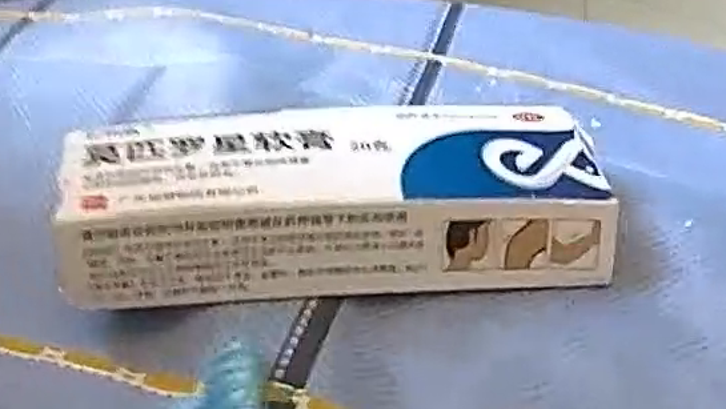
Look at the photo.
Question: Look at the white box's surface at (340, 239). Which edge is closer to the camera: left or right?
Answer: Left

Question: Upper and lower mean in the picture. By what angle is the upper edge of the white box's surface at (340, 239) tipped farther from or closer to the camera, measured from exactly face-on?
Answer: Closer by 19°

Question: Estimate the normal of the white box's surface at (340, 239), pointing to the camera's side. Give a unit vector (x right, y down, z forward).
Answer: [0.21, 0.28, -0.94]

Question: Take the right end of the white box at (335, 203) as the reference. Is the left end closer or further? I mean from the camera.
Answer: Closer

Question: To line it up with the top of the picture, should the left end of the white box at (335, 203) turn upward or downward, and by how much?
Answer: Turn it up by 2°

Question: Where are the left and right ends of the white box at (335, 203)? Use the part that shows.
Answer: (53, 221) and (617, 204)

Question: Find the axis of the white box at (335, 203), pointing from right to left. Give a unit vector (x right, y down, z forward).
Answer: [-0.98, 0.03, -0.21]

